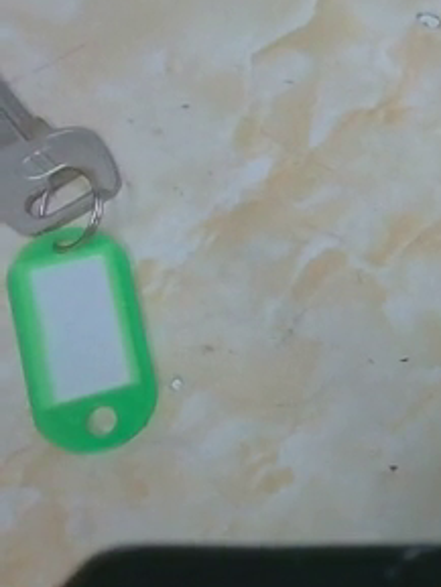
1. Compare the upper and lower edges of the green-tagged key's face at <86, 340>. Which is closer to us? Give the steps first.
Normal (right, down, forward): (-0.31, -0.30, -0.90)
Result: The lower edge.
